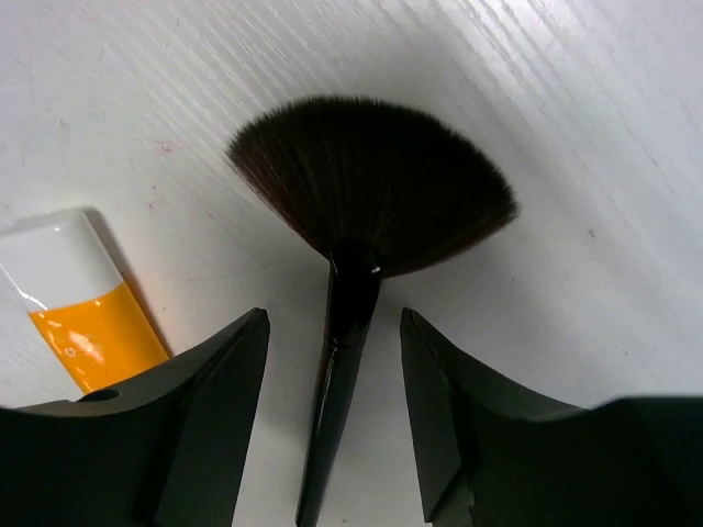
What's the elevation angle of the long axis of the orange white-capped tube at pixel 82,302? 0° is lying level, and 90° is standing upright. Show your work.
Ends: lower 129,381; upper 31,217
Axis, upper to lower (right, down, forward): [0.27, 0.89, 0.37]
Up: [-0.12, 0.45, -0.89]
Result: 2 deg
